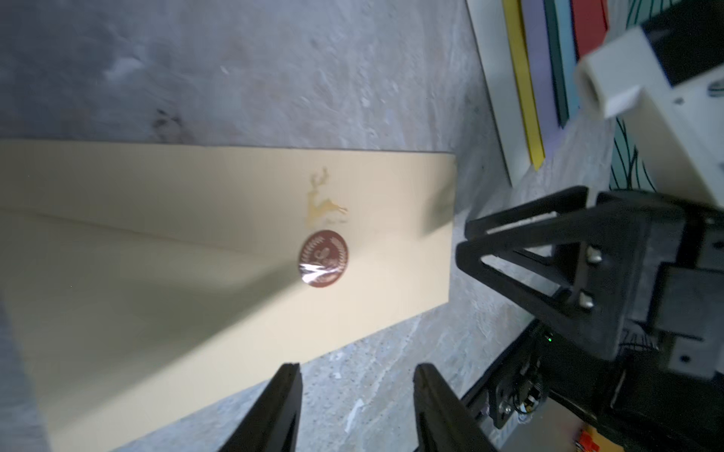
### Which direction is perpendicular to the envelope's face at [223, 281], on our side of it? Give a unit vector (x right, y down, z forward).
x=0.55, y=0.16, z=-0.82

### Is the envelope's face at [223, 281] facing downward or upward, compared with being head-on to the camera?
Downward.

